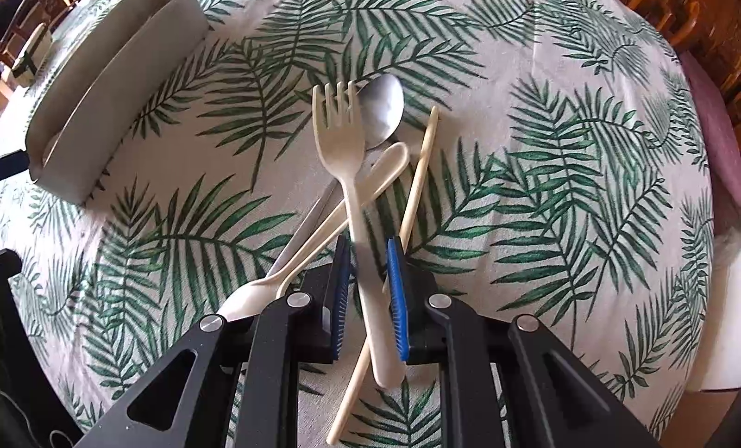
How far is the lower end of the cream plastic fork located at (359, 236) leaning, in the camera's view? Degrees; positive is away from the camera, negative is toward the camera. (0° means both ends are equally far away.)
-10
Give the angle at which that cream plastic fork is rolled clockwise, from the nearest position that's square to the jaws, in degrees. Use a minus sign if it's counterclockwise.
-14
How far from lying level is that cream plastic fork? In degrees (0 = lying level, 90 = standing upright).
2 degrees
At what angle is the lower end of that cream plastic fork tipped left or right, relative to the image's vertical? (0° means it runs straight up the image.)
11 degrees right
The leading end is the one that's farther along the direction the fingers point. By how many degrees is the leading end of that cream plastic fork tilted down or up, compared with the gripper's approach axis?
56 degrees up
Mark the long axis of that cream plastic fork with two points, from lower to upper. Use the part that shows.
(392, 387) and (330, 83)
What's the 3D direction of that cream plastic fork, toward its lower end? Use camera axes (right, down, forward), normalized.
(0.20, 0.97, -0.17)
